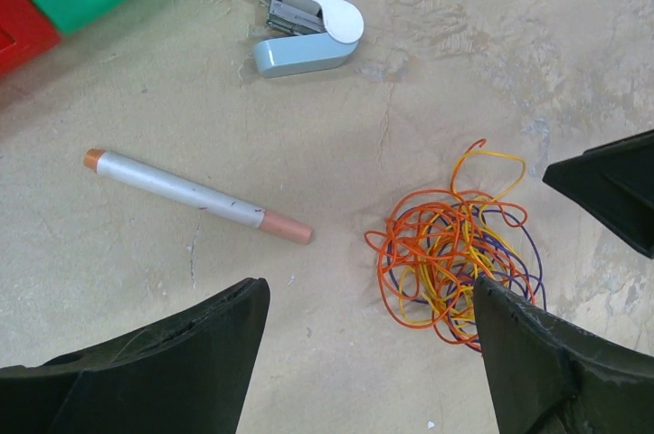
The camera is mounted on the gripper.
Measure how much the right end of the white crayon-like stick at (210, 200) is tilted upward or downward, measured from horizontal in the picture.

Down by 20 degrees.

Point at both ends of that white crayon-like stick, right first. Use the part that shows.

(311, 236) and (84, 156)

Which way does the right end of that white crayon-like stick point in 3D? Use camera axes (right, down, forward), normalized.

x=0.91, y=0.35, z=0.21

